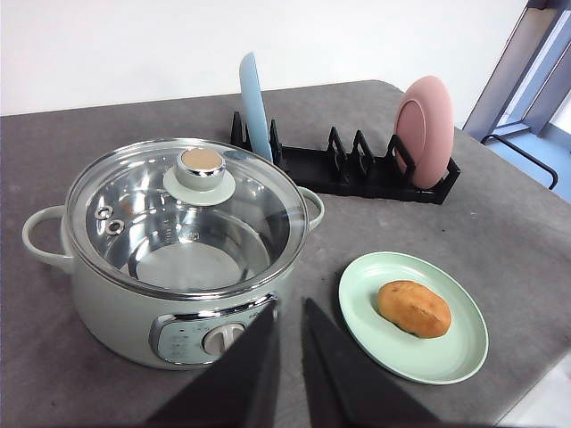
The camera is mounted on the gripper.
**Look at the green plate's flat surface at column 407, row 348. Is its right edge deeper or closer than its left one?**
Deeper.

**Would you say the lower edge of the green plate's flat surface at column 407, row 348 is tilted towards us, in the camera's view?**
Yes.

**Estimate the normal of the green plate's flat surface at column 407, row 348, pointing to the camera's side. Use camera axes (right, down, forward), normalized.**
x=0.19, y=-0.73, z=-0.66

